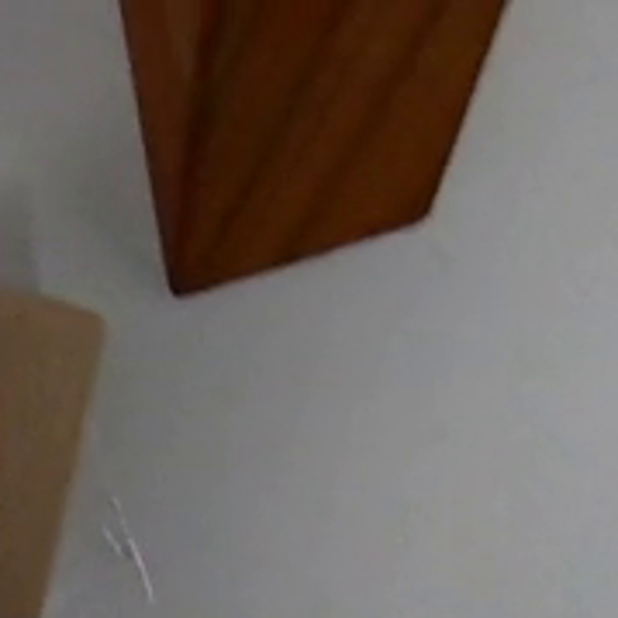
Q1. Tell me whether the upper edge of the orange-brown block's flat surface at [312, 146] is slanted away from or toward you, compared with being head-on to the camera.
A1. toward

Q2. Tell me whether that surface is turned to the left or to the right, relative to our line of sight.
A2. right

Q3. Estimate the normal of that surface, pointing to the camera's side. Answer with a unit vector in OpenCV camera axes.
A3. x=0.39, y=0.75, z=-0.53

